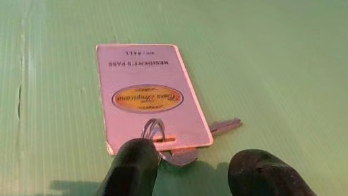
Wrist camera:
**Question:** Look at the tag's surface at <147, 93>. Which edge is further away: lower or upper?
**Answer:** the upper edge

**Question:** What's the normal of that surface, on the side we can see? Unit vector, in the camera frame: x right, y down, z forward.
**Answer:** [0.17, -0.70, -0.69]

